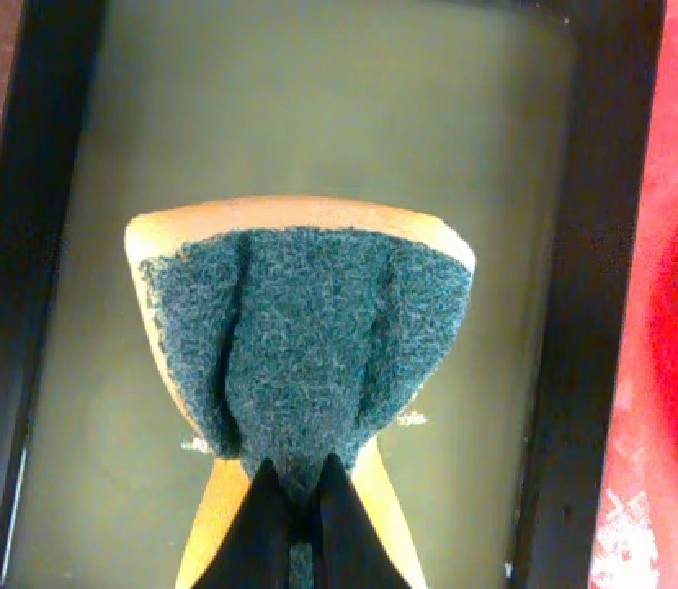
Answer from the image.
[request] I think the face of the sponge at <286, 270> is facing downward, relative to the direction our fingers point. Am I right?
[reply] no
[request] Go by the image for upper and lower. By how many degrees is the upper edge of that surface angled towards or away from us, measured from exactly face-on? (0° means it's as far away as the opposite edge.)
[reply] 6 degrees towards us
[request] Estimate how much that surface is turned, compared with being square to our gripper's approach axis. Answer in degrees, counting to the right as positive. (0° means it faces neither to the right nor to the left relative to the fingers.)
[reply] 8
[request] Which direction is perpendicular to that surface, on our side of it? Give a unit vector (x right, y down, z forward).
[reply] x=0.19, y=0.15, z=-0.97
